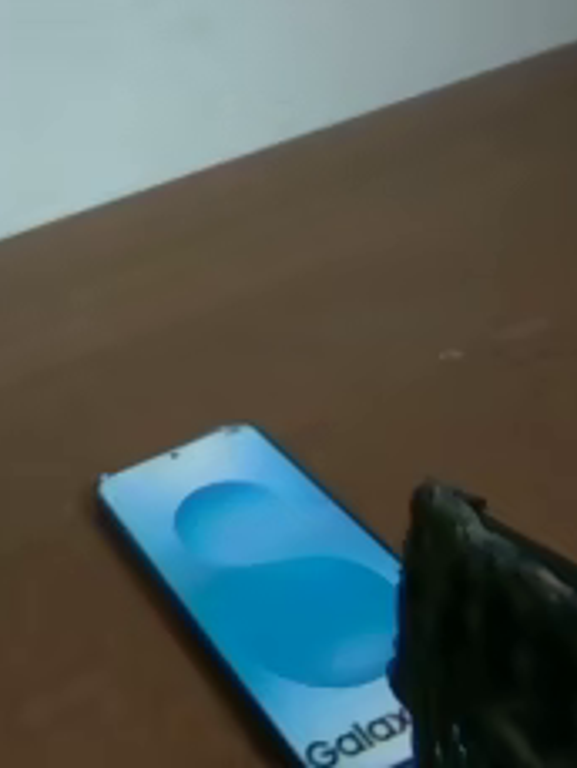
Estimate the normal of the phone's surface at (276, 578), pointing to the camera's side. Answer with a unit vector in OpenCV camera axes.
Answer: [-0.08, -0.80, -0.60]
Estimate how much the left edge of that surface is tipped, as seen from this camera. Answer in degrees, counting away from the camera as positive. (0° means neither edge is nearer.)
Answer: 5
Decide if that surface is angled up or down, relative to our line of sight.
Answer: Up.
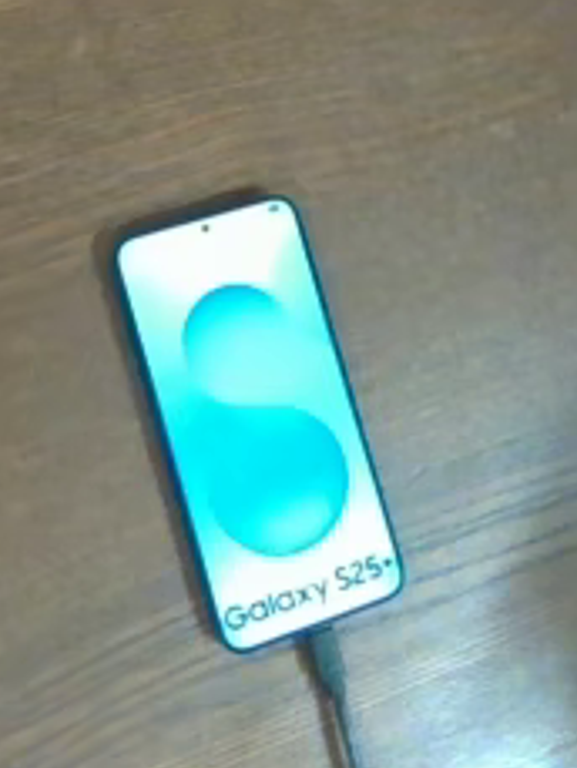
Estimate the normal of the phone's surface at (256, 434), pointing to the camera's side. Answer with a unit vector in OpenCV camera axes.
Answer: [0.32, 0.03, -0.95]
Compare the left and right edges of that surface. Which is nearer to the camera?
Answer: Left.
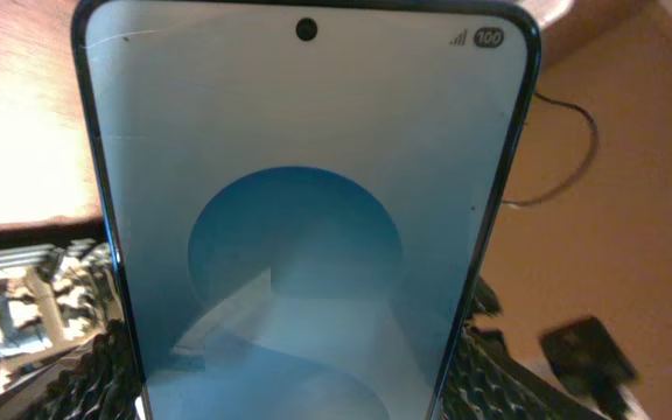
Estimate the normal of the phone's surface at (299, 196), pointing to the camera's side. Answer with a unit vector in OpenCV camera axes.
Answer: [0.07, 0.38, -0.92]
